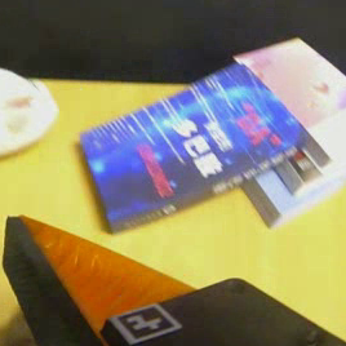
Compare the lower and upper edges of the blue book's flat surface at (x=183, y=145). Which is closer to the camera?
lower
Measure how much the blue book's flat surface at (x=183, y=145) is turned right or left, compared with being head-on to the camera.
5 degrees left
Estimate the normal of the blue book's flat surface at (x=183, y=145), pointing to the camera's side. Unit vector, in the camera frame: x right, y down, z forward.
[-0.07, -0.58, -0.81]
